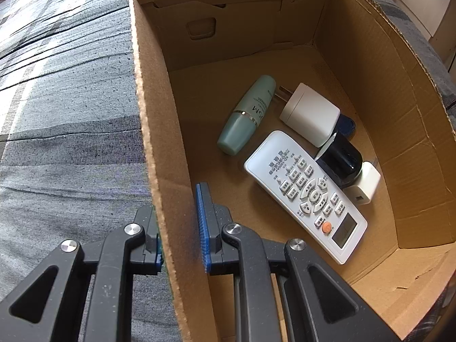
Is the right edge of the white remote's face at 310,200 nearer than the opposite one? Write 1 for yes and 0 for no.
0
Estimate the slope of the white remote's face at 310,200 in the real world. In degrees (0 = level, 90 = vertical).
7°.
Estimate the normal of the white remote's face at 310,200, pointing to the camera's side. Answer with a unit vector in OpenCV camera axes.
x=0.12, y=-0.16, z=-0.98
